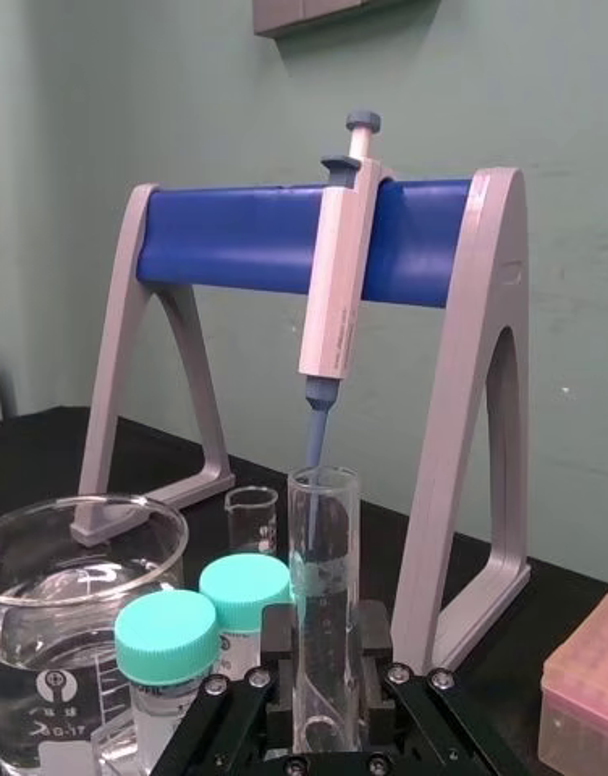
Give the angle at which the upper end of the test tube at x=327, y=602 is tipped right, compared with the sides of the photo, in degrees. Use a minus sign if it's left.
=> 0
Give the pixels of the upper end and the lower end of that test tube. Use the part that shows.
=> x=327, y=468 and x=326, y=753
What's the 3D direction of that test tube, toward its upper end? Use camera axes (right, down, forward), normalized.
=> x=0.00, y=-1.00, z=-0.06
